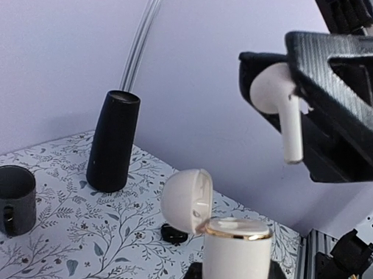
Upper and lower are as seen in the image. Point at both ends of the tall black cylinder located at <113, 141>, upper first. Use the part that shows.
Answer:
<126, 92> and <103, 191>
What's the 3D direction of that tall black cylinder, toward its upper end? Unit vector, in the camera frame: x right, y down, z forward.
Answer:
(0.32, -0.89, -0.33)
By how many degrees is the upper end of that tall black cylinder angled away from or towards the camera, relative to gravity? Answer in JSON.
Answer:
{"direction": "away", "degrees": 2}
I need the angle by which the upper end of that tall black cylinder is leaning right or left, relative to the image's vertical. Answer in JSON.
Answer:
{"direction": "right", "degrees": 13}
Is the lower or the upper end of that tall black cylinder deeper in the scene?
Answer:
Lower.
